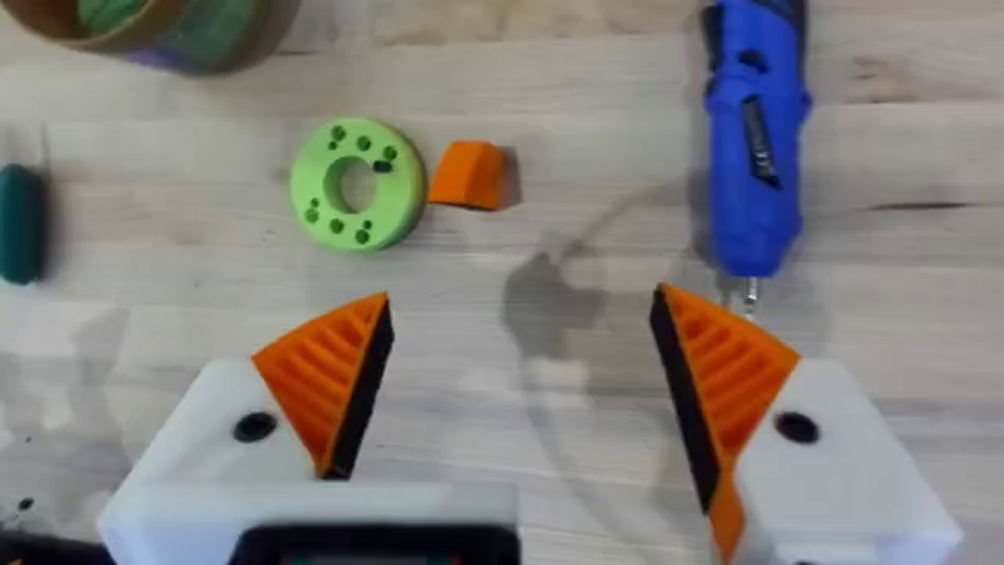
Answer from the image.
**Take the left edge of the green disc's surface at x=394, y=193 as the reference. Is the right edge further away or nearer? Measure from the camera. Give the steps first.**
Normal (right, down, forward): x=-0.23, y=0.06, z=-0.97
Result: nearer

